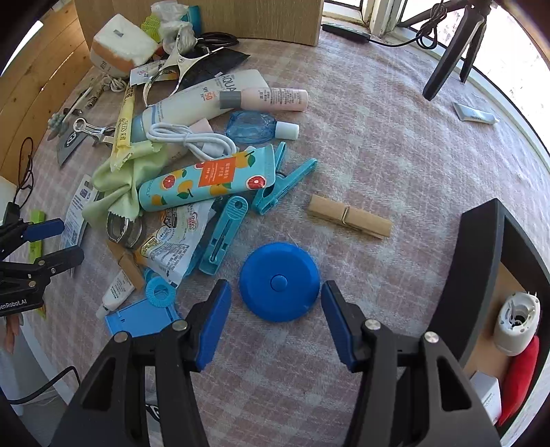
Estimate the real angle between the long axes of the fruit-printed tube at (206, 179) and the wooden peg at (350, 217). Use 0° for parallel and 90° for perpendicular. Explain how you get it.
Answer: Ends: left (139, 201); right (276, 163)
Axis, right to left (right, down, forward): [-0.98, 0.21, 0.04]
Other ends: right (391, 232); left (308, 203)
Other axis, left to right: [0.94, 0.31, -0.13]
Result: 31 deg
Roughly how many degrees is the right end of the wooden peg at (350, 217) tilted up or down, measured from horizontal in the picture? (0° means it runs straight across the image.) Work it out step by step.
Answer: Ends: right (391, 232); left (308, 203)
Result: 20 deg down
